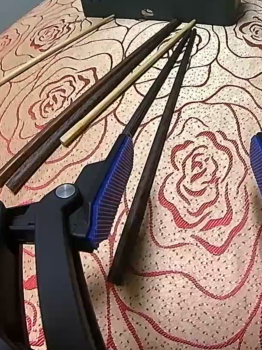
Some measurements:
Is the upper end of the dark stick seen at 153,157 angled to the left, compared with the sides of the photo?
no
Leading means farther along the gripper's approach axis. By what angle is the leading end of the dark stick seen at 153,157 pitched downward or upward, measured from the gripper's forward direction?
up by 23 degrees
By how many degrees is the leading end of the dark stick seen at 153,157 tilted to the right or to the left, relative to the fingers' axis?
right by 11 degrees
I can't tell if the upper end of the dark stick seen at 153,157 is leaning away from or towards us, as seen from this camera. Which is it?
away
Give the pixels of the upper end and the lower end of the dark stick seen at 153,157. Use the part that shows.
195,29 and 114,284
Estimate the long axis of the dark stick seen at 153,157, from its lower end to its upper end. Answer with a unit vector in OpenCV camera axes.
(0.31, -0.84, 0.44)
